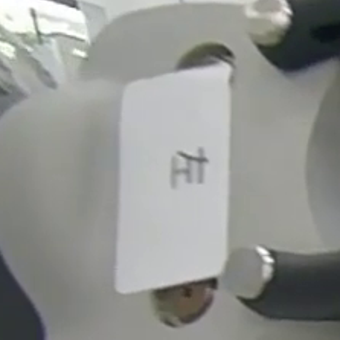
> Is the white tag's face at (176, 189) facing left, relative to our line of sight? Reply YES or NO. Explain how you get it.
Normal (right, down, forward): (-0.74, -0.46, -0.48)
Result: YES
